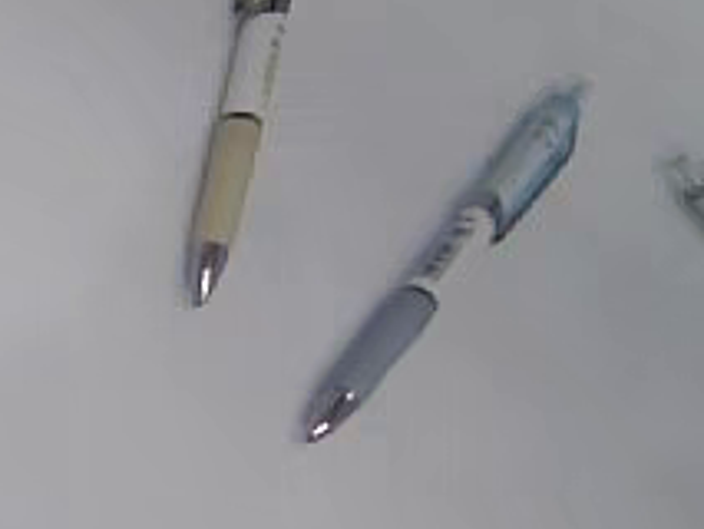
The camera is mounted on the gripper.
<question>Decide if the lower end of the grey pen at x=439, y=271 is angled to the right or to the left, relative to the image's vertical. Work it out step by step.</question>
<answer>Ends: lower x=303, y=437; upper x=589, y=87
Result: left</answer>
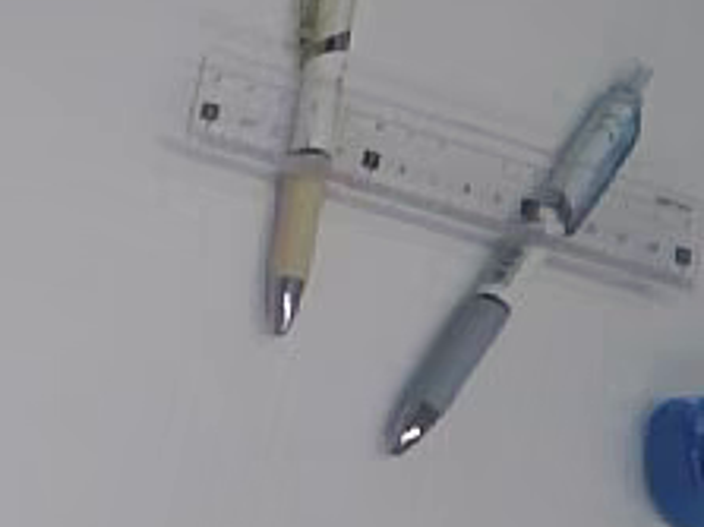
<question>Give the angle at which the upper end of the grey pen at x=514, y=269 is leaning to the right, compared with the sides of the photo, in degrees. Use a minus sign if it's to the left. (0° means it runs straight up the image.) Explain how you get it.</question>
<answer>Ends: upper x=650, y=71; lower x=388, y=450
Result: 35</answer>
